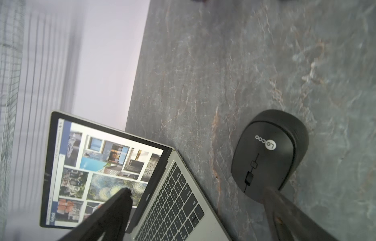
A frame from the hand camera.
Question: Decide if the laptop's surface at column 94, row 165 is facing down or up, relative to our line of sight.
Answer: down

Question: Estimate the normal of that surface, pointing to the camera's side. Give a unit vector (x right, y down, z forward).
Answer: [0.11, 0.50, -0.86]

